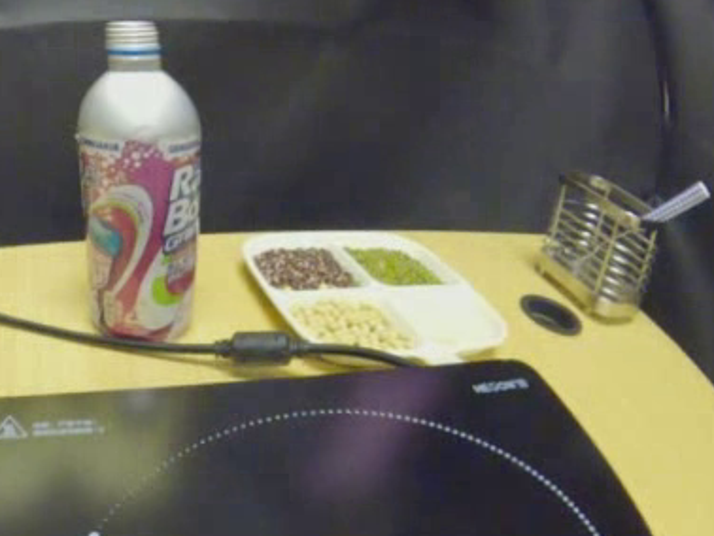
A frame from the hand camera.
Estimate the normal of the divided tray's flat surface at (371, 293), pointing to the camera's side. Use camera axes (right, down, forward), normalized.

x=0.17, y=-0.88, z=-0.44

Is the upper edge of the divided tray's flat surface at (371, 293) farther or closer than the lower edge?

Farther.

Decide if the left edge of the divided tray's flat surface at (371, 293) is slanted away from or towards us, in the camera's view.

Towards.

